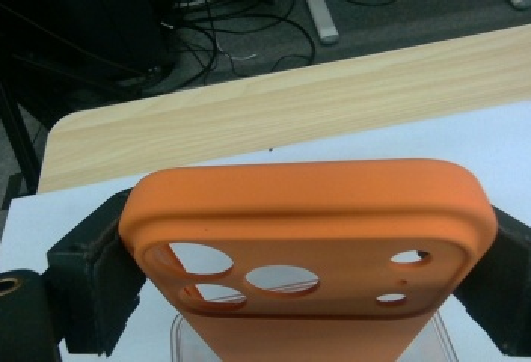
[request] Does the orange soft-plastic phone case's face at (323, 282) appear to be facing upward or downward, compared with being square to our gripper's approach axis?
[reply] down
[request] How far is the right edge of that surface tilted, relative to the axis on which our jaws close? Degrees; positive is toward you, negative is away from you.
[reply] 4
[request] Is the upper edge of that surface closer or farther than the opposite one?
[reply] closer
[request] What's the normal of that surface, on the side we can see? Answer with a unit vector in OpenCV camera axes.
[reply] [-0.06, 0.70, -0.71]
